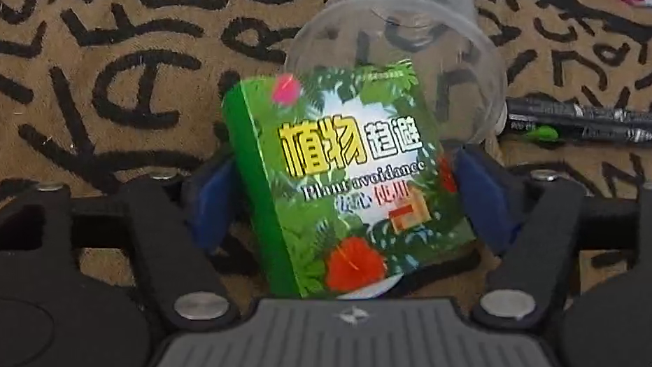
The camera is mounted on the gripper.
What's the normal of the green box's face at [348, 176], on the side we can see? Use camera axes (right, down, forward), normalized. (0.13, 0.03, -0.99)
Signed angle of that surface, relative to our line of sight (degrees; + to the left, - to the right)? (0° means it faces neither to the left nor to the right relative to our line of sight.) -10
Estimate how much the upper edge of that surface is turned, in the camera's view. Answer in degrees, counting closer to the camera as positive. 1
